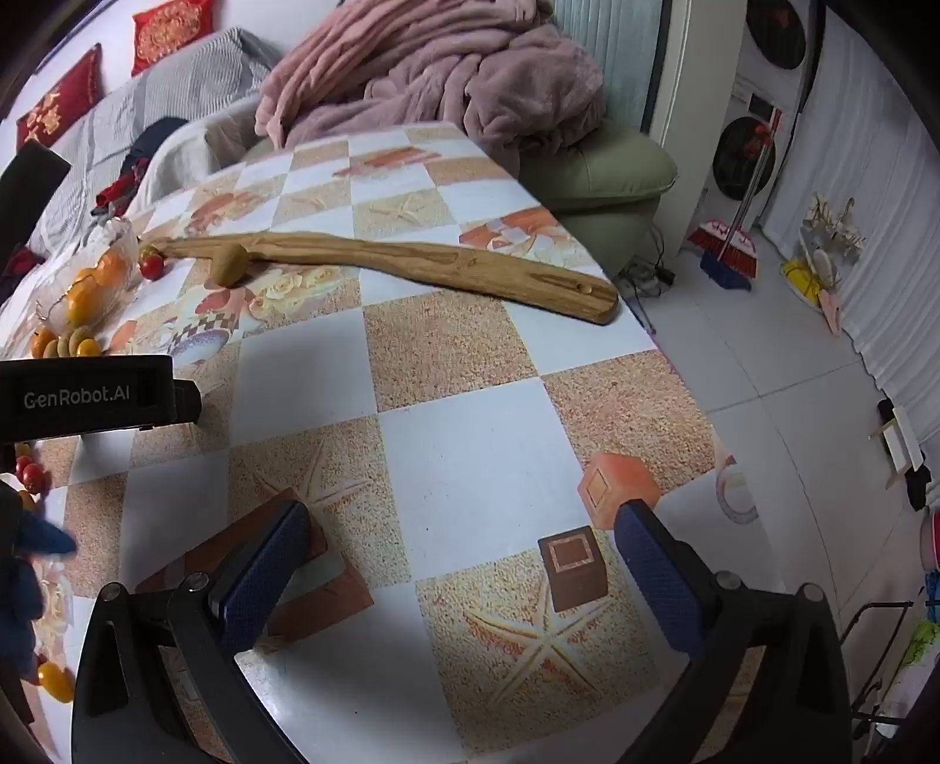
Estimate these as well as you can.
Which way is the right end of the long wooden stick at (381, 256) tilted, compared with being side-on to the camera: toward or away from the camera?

Toward the camera.

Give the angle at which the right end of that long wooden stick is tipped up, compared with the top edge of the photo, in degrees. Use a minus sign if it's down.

-7

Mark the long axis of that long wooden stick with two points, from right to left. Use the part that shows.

(617, 307) and (144, 247)

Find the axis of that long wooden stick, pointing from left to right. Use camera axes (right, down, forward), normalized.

(0.95, 0.25, -0.16)

